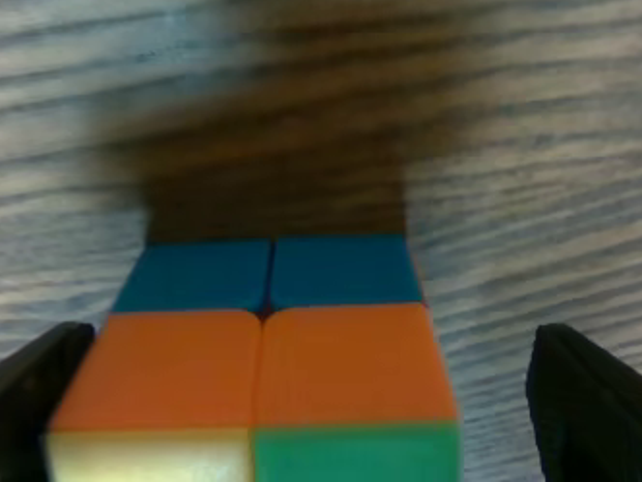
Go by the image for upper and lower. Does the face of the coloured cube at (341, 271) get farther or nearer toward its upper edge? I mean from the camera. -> Farther.
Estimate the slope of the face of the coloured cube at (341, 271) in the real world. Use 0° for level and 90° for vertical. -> 83°.
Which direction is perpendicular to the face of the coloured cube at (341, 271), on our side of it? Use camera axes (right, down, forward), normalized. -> (-0.03, -0.94, -0.33)
